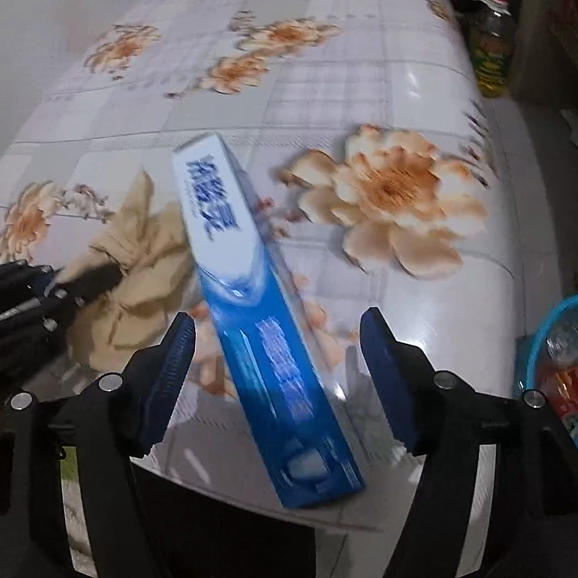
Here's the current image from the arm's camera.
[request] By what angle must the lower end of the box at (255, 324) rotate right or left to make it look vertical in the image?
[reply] Turn it 19 degrees left
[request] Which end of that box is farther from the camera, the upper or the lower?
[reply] Upper
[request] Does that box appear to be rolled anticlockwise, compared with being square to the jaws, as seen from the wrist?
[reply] Yep
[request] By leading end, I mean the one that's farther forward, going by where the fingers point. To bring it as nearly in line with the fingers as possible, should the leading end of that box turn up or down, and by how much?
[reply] Turn it 45 degrees down
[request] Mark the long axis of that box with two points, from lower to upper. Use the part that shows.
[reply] (324, 503) and (197, 138)
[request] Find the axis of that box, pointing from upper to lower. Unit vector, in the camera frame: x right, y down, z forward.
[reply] [0.35, 0.88, -0.33]
